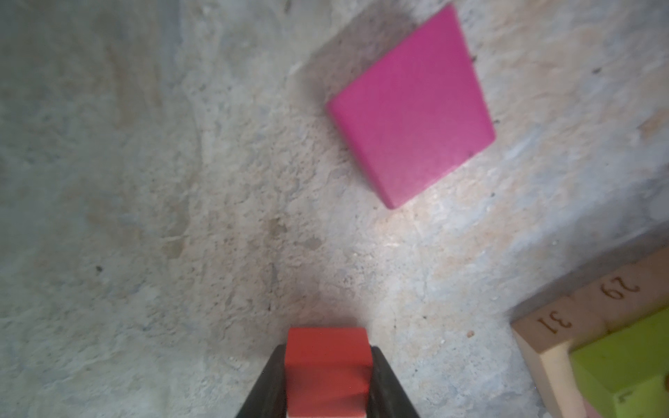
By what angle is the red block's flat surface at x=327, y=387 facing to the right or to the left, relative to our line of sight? 3 degrees to the right.
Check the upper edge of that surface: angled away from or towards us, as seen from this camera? Towards us.
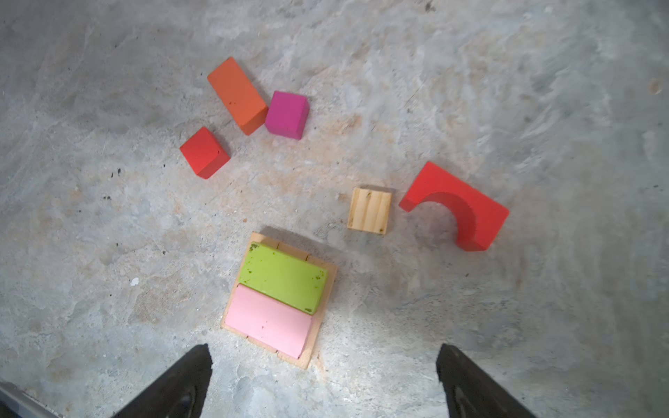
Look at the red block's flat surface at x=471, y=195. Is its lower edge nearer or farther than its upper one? Nearer.
